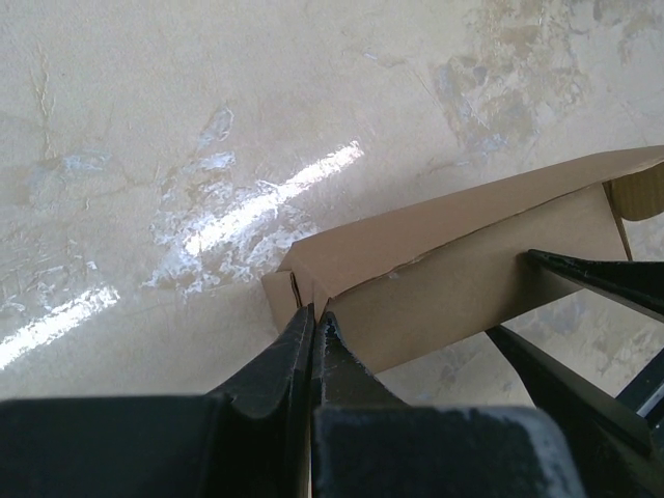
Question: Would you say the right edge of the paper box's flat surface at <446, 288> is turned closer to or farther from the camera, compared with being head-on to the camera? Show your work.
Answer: Normal (right, down, forward): (0.30, 0.00, -0.96)
Result: farther from the camera

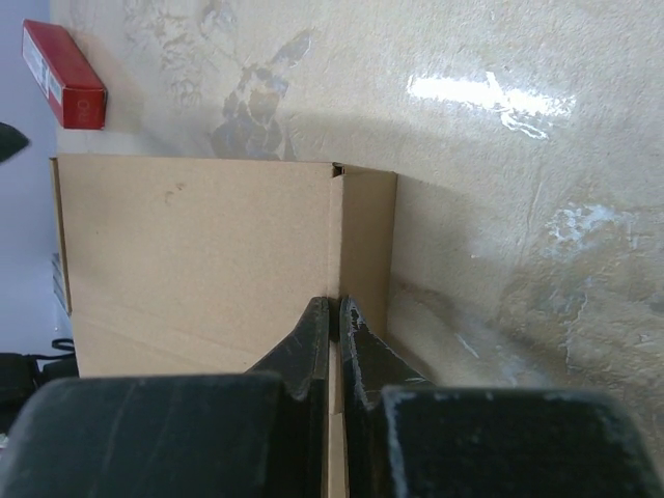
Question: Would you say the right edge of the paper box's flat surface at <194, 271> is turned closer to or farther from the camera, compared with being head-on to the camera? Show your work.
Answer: Normal (right, down, forward): (-0.50, 0.17, -0.85)
Result: closer to the camera

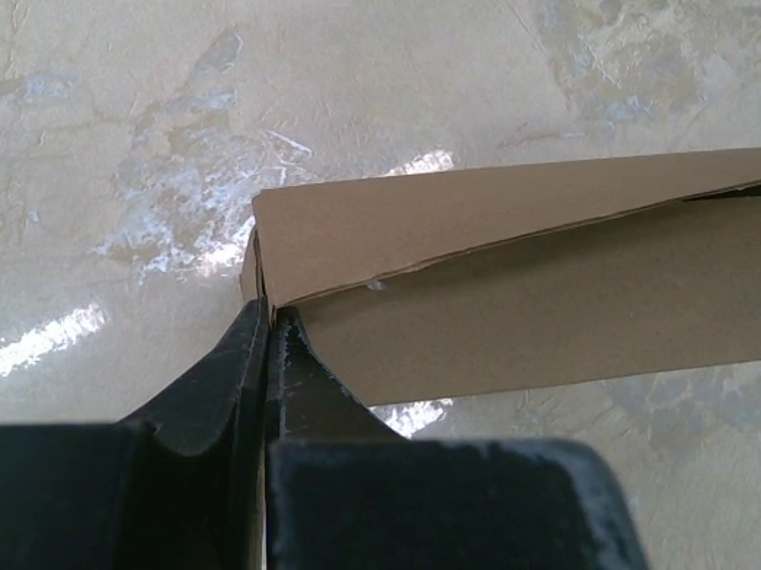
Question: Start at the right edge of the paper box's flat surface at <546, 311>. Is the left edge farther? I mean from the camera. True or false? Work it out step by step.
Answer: Normal (right, down, forward): (0.15, -0.17, -0.97)
Result: false

